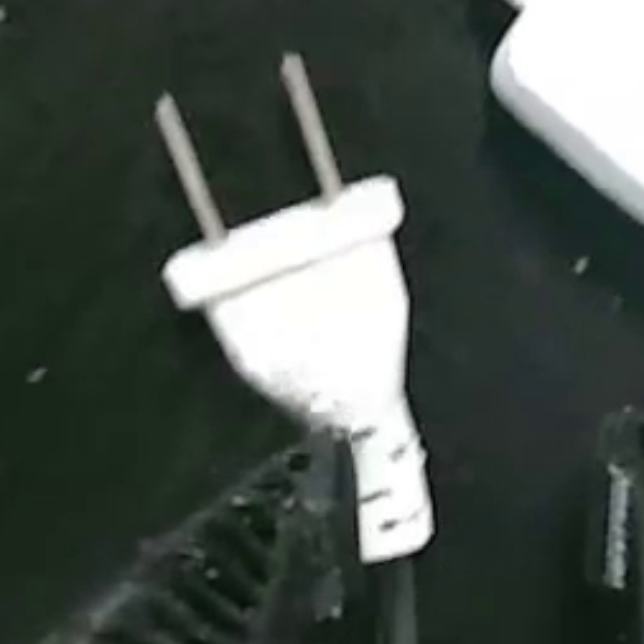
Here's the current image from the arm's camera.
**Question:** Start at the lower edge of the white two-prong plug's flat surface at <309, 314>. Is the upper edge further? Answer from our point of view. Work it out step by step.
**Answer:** Normal (right, down, forward): (-0.03, 0.19, -0.98)
Result: no

